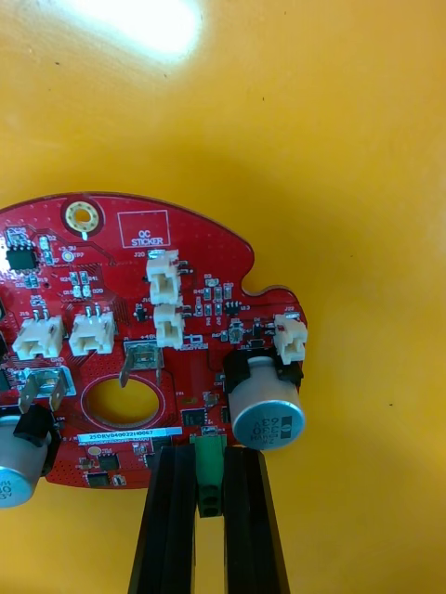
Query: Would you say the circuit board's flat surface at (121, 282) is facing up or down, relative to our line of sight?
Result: down
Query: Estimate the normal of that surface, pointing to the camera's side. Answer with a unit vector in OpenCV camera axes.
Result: [0.11, 0.46, -0.88]
